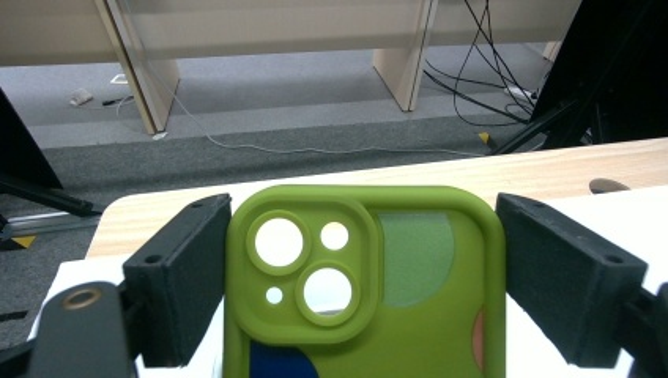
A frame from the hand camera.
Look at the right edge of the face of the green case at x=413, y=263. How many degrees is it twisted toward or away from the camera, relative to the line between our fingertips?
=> Away by 2°.
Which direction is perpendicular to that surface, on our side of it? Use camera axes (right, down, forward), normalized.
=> x=0.03, y=-0.03, z=-1.00
